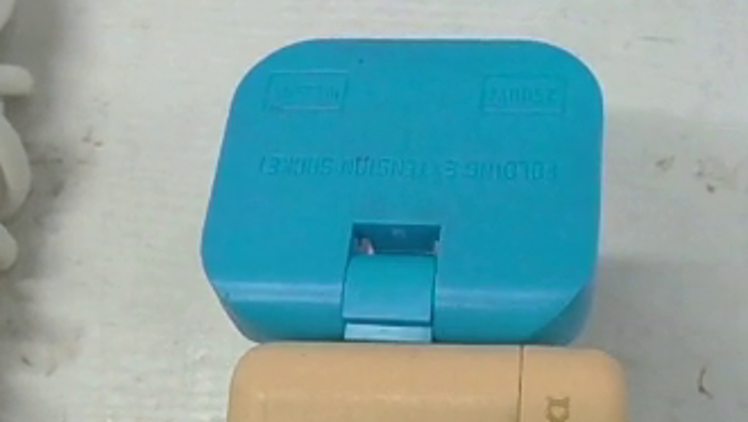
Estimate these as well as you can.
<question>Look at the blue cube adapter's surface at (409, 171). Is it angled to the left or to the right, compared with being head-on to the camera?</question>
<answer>Left.</answer>
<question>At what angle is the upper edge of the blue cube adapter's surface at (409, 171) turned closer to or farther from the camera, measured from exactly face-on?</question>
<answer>38° farther.</answer>
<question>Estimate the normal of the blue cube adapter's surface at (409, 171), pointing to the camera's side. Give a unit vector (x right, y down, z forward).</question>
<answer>[-0.15, -0.59, -0.80]</answer>
